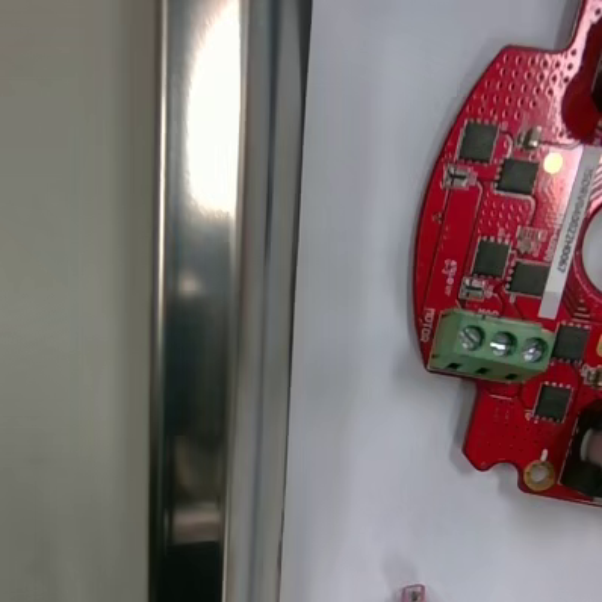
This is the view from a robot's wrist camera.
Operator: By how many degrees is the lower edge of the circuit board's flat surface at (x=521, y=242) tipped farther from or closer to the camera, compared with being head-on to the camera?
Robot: Closer by 7°
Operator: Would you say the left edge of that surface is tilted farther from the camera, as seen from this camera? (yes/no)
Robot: No
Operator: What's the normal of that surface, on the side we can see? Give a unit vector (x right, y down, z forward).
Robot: (0.11, -0.05, -0.99)
